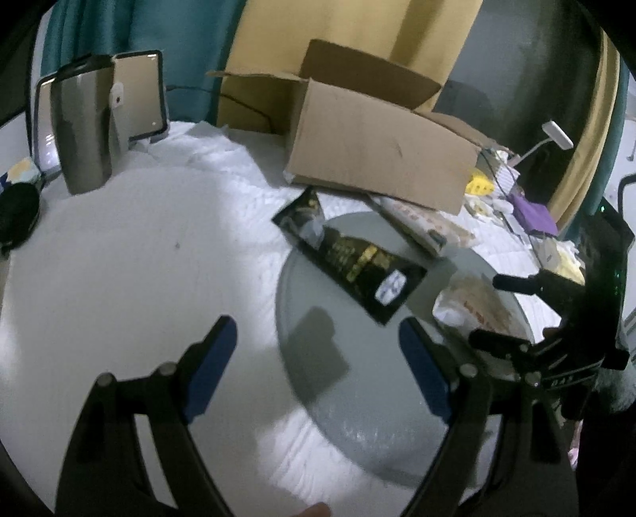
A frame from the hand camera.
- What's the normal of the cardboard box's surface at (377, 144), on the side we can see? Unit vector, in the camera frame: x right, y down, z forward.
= [0.18, 0.51, -0.84]
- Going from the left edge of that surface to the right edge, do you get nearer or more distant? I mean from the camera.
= more distant
